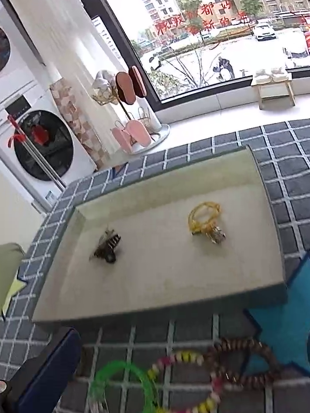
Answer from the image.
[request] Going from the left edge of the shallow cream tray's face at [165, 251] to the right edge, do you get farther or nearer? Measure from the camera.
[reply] Nearer.
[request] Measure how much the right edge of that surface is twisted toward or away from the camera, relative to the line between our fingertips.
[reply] Toward by 21°.
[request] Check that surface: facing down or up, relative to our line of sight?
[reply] Up.
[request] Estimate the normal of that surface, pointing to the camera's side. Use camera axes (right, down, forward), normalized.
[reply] x=-0.45, y=-0.69, z=-0.56
